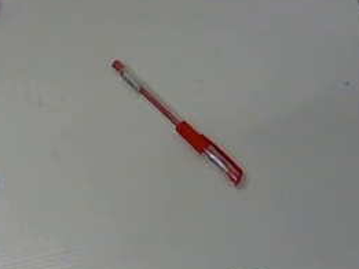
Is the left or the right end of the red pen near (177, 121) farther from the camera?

the left end

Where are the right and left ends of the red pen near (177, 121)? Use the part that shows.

(243, 181) and (112, 63)

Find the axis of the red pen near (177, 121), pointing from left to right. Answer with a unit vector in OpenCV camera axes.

[0.66, 0.61, -0.45]

